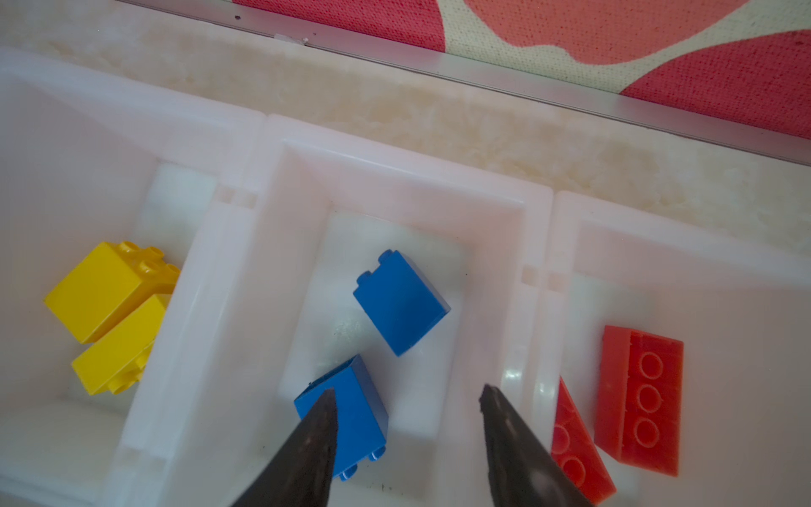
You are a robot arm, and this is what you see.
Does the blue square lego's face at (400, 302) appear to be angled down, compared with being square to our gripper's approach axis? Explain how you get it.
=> Normal (right, down, forward): (-0.03, -0.16, -0.99)
Fingers: (0.00, -0.48, 0.88)
Result: no
